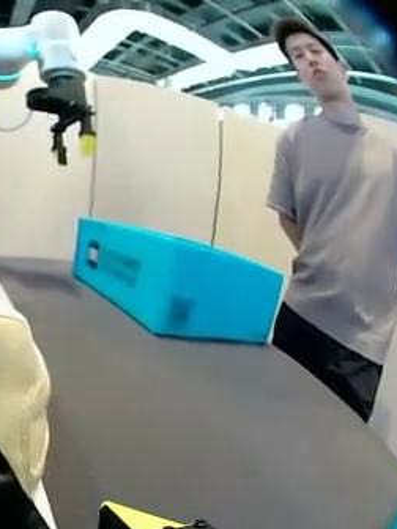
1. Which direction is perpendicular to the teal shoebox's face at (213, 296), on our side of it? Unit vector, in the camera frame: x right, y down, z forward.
x=0.64, y=0.22, z=-0.73
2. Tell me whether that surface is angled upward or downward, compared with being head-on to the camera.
down
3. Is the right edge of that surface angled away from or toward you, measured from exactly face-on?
away
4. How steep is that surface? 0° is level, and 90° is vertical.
90°
